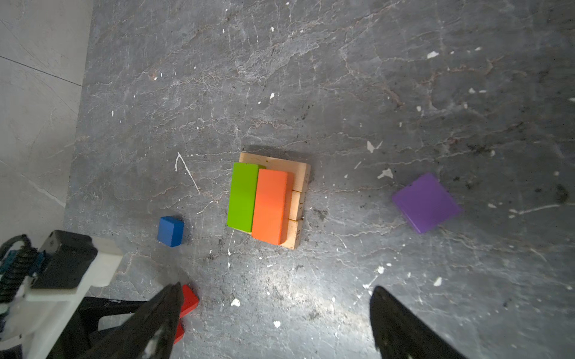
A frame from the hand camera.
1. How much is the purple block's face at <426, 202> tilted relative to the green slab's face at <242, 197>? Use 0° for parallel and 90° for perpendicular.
1 deg
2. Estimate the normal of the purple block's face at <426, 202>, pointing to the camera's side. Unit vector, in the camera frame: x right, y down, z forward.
x=-0.40, y=-0.07, z=-0.92
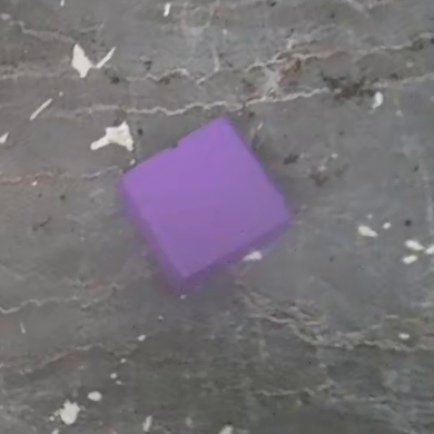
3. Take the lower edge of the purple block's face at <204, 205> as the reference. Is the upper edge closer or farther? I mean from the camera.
farther
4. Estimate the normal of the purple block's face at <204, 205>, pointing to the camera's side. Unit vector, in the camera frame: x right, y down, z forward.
x=0.12, y=-0.34, z=-0.93
